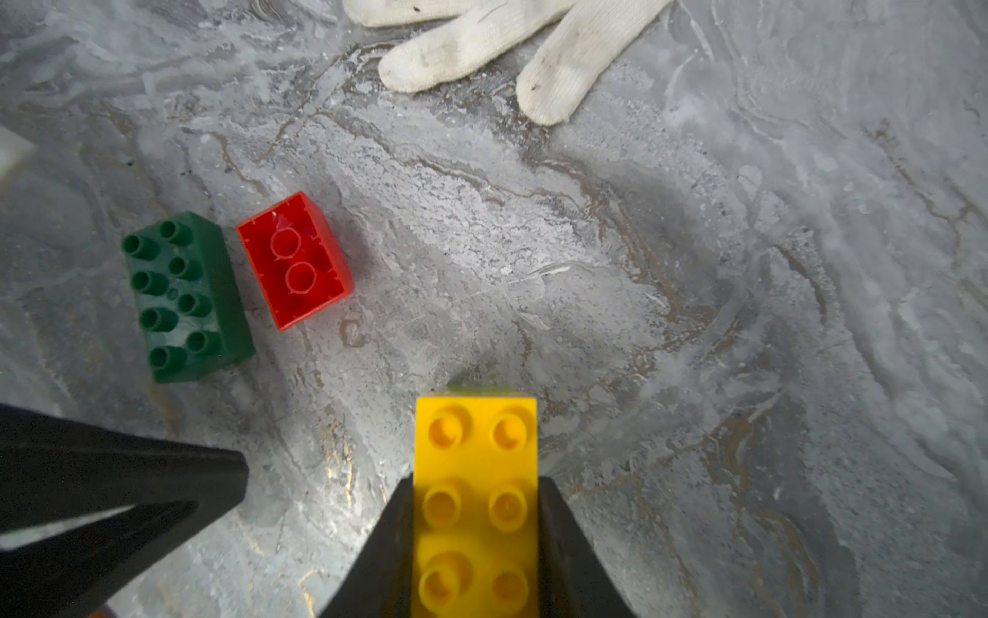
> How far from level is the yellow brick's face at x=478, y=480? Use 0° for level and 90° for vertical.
8 deg
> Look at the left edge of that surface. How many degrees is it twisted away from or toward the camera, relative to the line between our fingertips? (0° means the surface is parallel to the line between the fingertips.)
toward the camera by 3 deg
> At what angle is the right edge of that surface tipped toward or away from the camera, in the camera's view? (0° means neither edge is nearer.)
away from the camera by 3 deg
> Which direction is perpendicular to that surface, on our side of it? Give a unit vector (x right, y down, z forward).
[0.09, -0.24, -0.97]
